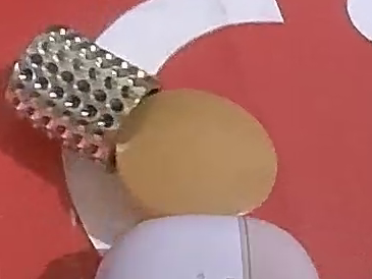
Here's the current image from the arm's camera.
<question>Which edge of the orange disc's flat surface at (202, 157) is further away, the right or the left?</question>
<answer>The right edge.</answer>
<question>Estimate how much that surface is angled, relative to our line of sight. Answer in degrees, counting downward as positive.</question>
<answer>-30</answer>
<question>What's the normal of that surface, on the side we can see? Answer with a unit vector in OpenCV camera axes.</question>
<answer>(0.14, -0.52, -0.84)</answer>
